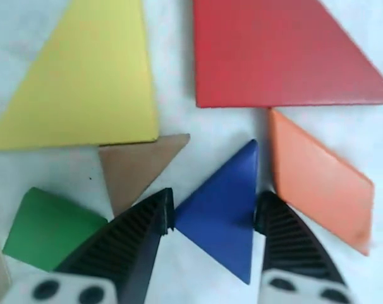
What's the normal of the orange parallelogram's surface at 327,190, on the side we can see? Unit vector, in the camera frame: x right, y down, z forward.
x=0.00, y=0.34, z=-0.94
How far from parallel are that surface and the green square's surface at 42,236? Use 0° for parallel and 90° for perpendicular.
5 degrees.
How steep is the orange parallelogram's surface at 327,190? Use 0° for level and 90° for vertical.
5 degrees.
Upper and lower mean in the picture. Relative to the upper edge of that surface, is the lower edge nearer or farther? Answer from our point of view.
Farther.
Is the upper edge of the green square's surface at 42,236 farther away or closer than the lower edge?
Closer.
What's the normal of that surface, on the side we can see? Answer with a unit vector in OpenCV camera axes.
x=-0.02, y=0.42, z=-0.91
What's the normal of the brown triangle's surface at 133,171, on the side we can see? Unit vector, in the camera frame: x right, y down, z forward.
x=0.03, y=0.44, z=-0.90
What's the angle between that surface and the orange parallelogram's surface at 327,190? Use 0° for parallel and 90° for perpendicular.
6 degrees.
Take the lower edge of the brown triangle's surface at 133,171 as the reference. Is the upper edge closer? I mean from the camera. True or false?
True.
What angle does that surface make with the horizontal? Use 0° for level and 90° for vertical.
4 degrees.
